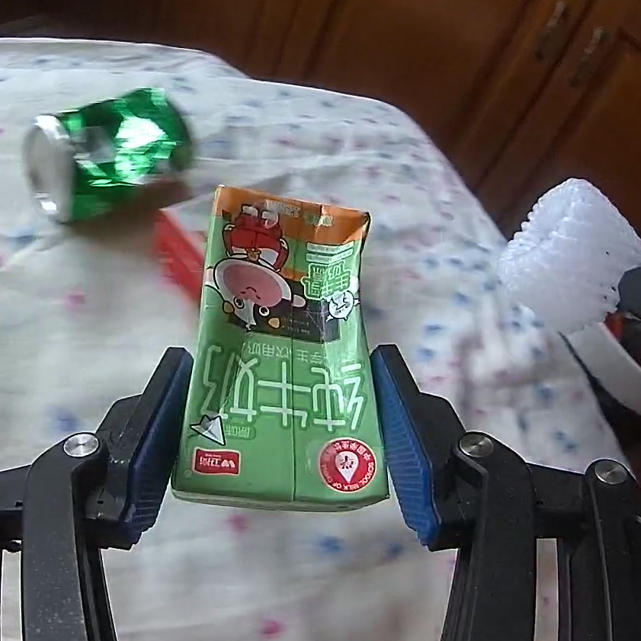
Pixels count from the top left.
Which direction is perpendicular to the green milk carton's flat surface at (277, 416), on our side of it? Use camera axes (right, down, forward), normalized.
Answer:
[0.23, -0.54, -0.81]
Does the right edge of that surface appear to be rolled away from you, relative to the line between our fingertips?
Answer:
Yes
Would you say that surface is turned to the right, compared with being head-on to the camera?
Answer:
Yes
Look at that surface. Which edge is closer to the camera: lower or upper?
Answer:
Lower
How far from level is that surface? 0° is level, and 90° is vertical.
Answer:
7 degrees
